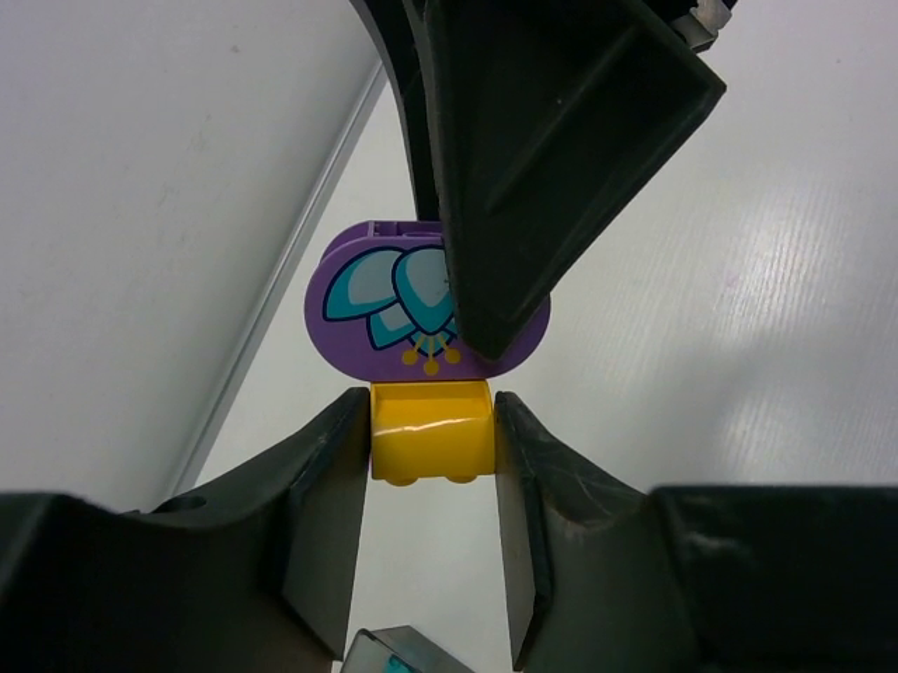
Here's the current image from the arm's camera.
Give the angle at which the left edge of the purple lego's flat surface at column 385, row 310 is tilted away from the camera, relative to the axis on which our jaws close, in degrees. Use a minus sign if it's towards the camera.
-6
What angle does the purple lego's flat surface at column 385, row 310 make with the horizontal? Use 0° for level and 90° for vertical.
52°.
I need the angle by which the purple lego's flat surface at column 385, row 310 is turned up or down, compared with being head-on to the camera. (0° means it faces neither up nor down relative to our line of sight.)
18° down.
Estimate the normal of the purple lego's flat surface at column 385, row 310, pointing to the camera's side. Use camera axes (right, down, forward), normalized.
(0.10, 0.35, -0.93)
